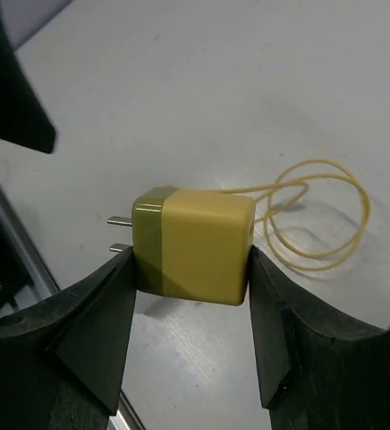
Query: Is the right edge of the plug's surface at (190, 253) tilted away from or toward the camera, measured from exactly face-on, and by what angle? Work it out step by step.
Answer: Normal (right, down, forward): x=-0.21, y=0.28, z=-0.94
Result: toward the camera by 13°
